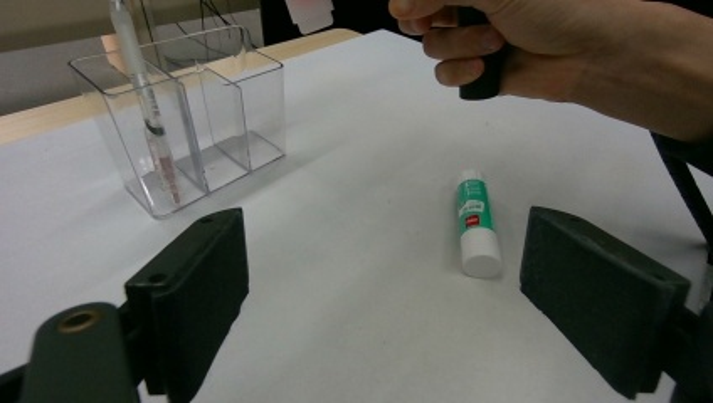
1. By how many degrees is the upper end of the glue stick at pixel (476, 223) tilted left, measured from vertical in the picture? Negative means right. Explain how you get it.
Ends: upper (467, 170); lower (485, 277)
Result: 10
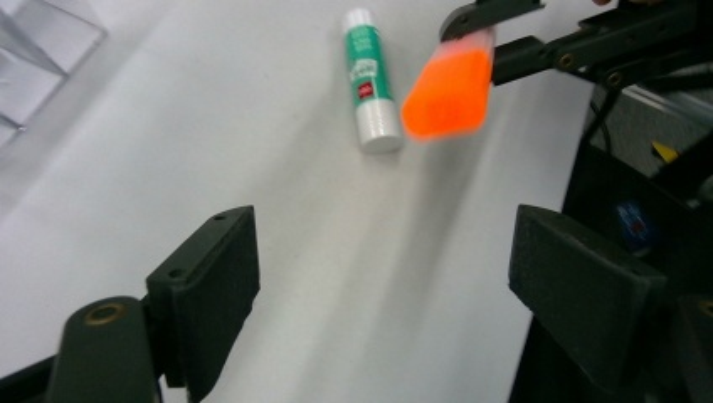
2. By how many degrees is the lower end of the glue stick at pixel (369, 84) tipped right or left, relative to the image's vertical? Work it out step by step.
Ends: lower (382, 153); upper (355, 9)
Result: 11 degrees right
